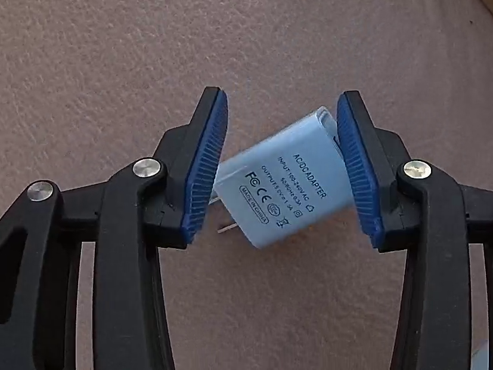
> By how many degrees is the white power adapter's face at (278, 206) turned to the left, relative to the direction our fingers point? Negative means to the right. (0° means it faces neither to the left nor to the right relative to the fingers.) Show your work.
Normal (right, down, forward): (-0.25, 0.34, -0.91)
Fingers: (0.07, -0.70, 0.71)
Result: 11
